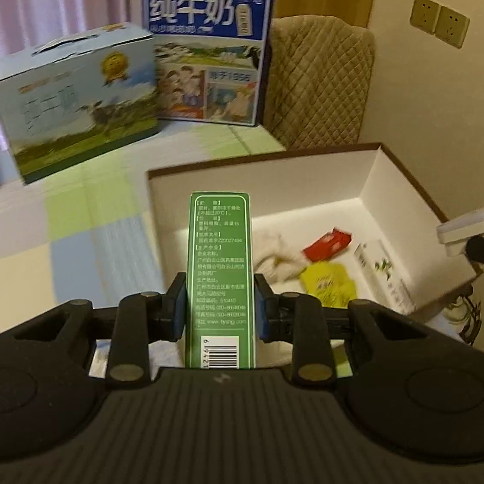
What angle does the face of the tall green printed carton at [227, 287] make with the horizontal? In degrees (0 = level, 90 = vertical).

14°

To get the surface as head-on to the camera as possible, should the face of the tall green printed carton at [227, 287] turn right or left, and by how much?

turn it left by 4°

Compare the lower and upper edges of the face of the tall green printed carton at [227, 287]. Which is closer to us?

lower

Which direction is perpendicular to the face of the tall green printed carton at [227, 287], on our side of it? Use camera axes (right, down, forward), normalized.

x=0.11, y=-0.39, z=-0.91

